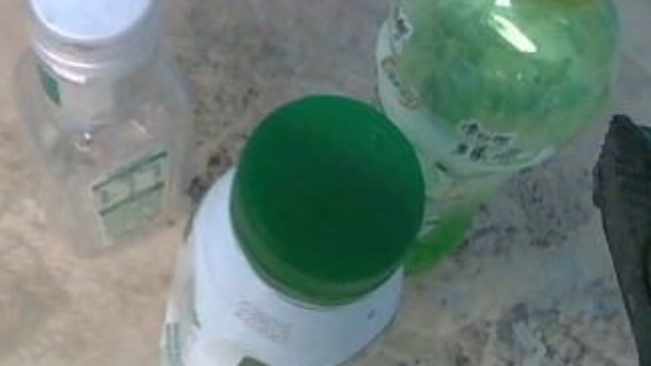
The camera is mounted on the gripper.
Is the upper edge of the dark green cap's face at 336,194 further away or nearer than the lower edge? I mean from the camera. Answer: further away
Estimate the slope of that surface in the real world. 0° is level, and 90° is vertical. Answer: 2°
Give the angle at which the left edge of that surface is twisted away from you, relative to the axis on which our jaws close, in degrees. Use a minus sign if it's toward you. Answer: -7
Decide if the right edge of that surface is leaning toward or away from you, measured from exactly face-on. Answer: away
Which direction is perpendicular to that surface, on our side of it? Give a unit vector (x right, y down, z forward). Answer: [0.18, -0.31, -0.93]
